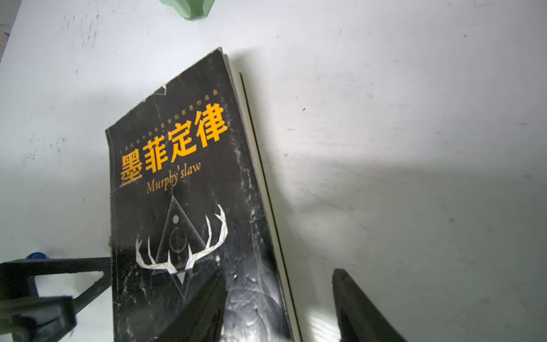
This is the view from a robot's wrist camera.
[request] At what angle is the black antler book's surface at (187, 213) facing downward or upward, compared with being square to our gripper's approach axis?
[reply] upward by 35 degrees
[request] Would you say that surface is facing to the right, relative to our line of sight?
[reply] no
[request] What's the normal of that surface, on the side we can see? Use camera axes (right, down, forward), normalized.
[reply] (-0.37, -0.13, -0.92)
